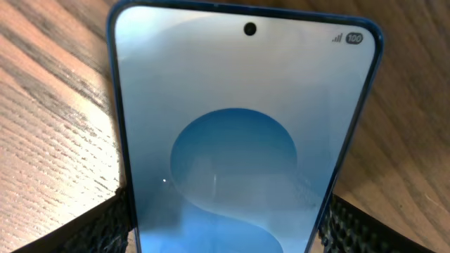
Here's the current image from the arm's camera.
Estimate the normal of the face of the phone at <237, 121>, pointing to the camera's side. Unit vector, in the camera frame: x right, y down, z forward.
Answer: (0.02, 0.40, -0.92)
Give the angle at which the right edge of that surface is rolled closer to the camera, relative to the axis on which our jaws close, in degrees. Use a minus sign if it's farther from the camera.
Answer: -2
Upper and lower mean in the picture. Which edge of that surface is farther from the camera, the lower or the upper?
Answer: Lower.
